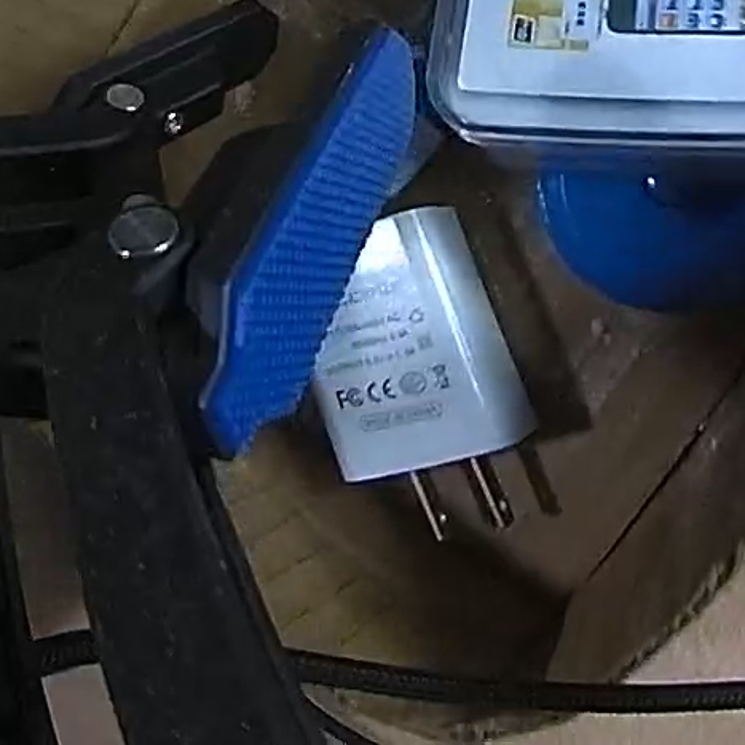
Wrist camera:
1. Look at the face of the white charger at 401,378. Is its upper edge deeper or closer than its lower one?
Closer.
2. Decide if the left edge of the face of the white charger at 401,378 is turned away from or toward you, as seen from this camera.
Away.
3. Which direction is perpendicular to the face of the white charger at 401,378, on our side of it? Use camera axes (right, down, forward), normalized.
(-0.41, 0.13, -0.90)
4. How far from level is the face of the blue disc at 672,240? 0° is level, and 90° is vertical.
4°.
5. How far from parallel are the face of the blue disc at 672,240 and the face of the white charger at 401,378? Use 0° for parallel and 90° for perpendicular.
4°.
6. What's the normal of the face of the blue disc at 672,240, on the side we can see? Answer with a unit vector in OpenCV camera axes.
(-0.39, 0.20, -0.90)
